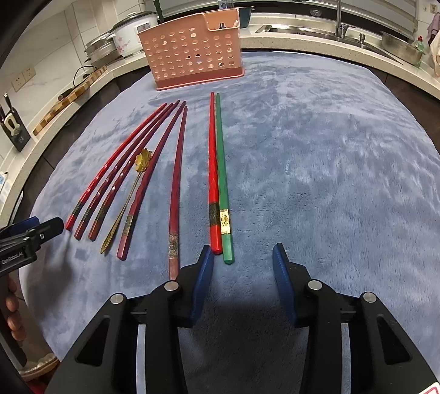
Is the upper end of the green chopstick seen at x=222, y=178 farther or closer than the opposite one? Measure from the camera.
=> Farther
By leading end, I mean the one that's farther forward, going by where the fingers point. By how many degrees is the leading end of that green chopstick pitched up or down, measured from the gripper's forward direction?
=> 42° up
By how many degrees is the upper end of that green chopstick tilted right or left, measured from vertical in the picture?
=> 4° left
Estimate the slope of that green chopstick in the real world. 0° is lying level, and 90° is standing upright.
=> 1°
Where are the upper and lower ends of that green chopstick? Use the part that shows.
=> x=218, y=93 and x=229, y=263
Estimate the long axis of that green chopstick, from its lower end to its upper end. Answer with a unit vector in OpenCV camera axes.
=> [-0.05, -0.82, 0.58]
